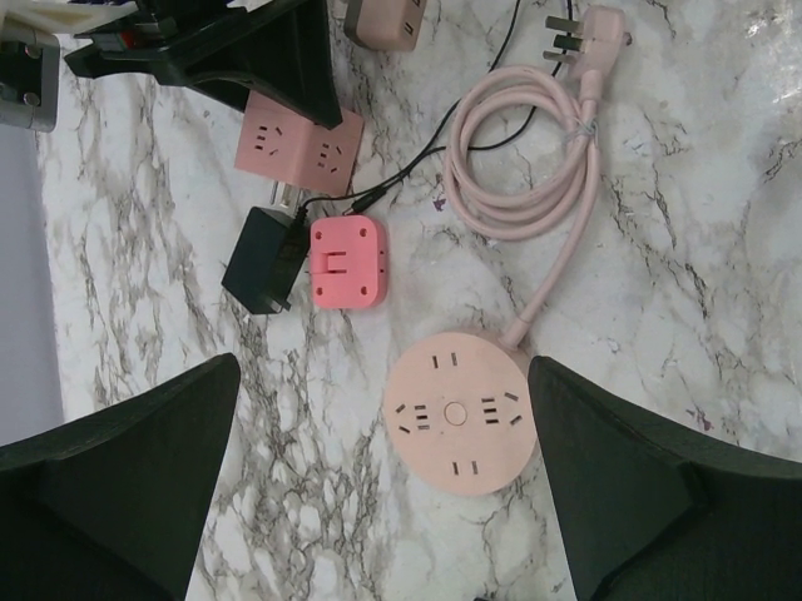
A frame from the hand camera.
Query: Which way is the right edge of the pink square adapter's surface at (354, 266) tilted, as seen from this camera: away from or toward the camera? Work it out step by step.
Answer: Normal (right, down, forward): x=-0.40, y=0.03, z=-0.91
Result: toward the camera
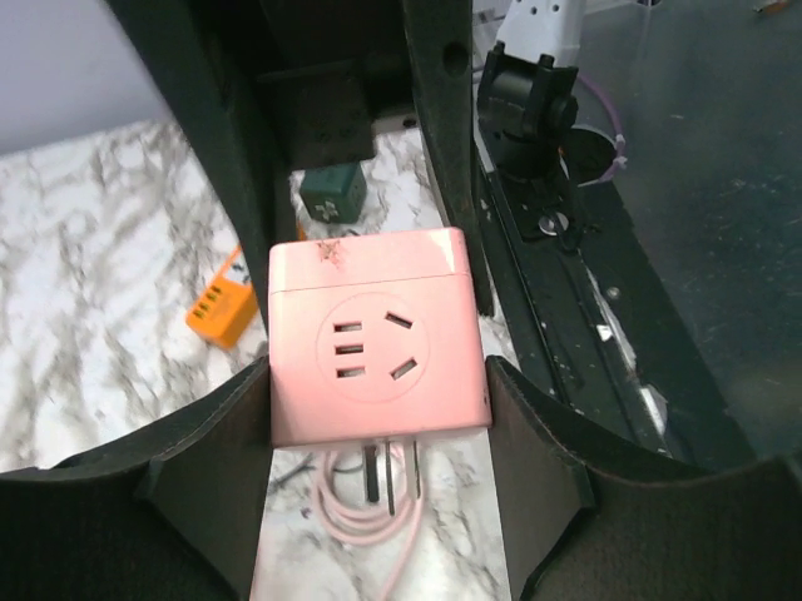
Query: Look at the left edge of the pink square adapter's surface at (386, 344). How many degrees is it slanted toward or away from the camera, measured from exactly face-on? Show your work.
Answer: Normal (right, down, forward): x=-0.01, y=-0.35, z=-0.94
Result: away from the camera by 2 degrees
